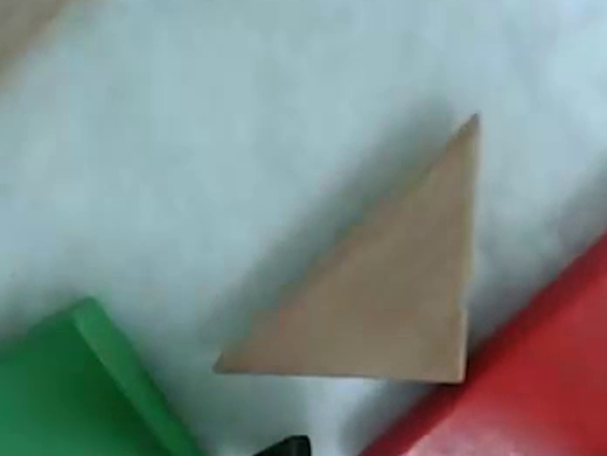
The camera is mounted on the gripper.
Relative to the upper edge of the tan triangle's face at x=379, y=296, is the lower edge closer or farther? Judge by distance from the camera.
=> farther
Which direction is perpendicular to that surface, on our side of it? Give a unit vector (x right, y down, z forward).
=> x=-0.13, y=0.22, z=-0.97
